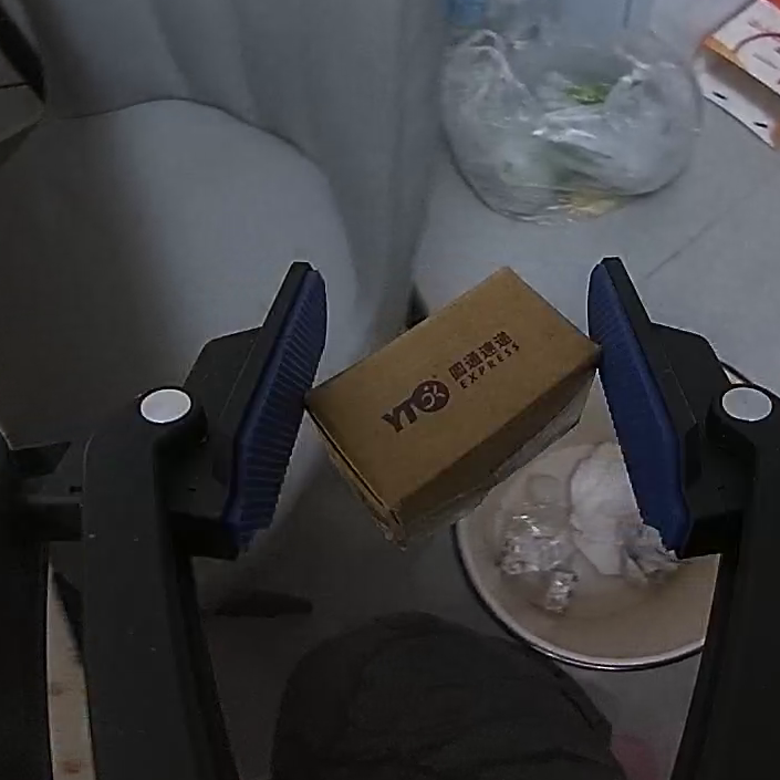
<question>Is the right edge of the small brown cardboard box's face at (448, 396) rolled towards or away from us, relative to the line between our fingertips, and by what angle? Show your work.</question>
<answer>Normal (right, down, forward): x=-0.09, y=-0.39, z=-0.92
Line between the fingertips: x=1.00, y=0.02, z=-0.07
Result: towards us by 2 degrees</answer>
